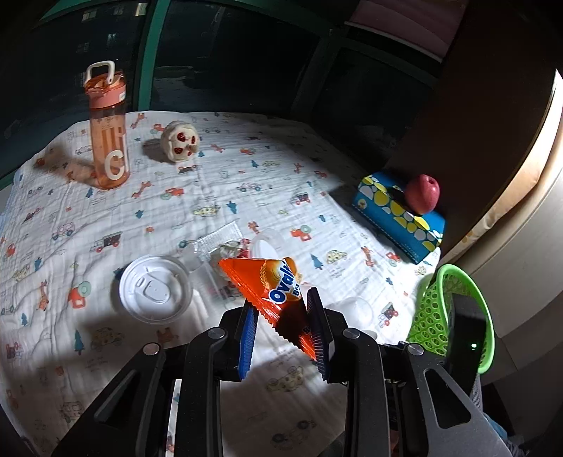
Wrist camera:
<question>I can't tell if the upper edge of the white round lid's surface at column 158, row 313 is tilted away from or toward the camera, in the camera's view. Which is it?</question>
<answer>Away</answer>
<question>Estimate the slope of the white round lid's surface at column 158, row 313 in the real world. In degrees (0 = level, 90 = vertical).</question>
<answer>2 deg</answer>
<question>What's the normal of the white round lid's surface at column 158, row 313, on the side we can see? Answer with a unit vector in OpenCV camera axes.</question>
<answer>x=0.32, y=-0.66, z=-0.68</answer>
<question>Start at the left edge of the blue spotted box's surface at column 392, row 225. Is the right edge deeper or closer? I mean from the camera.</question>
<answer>Closer</answer>
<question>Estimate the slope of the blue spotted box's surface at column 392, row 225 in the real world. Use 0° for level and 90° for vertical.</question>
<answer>83 deg</answer>
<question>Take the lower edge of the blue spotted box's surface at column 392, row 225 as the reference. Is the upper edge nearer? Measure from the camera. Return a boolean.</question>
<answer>True</answer>
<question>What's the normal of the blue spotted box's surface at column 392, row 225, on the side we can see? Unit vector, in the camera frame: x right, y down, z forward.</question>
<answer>x=-0.71, y=0.44, z=-0.55</answer>
